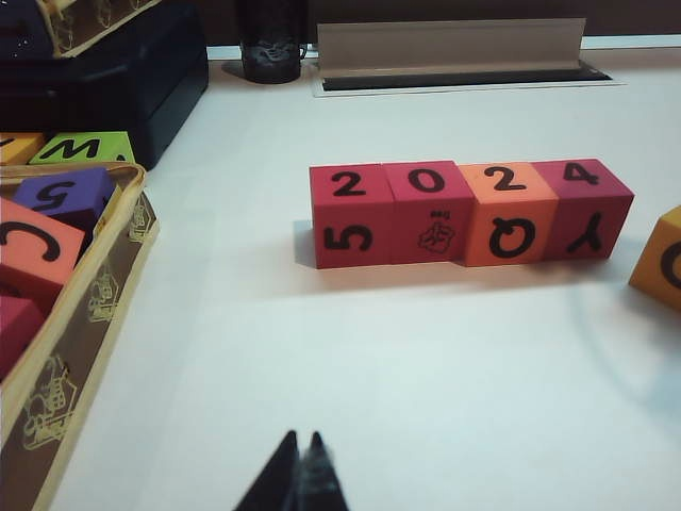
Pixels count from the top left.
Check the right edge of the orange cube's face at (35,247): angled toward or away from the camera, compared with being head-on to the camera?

away

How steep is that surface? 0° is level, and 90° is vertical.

37°

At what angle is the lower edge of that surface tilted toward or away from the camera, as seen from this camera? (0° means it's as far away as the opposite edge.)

toward by 48°

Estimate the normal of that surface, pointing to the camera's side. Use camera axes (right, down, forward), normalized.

(0.59, -0.70, -0.40)

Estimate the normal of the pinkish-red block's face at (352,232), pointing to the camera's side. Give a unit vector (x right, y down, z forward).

(0.09, 0.62, -0.78)

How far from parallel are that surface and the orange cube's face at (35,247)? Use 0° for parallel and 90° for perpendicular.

86°

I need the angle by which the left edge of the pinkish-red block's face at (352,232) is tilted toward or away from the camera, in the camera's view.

toward by 8°

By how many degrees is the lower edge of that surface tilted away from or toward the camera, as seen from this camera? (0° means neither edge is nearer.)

away by 36°

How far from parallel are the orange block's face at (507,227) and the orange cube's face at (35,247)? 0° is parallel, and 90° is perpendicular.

87°

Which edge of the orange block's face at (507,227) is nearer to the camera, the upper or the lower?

upper

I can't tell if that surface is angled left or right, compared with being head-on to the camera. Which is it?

right

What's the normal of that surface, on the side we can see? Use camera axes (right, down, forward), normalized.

(0.08, 0.61, -0.79)

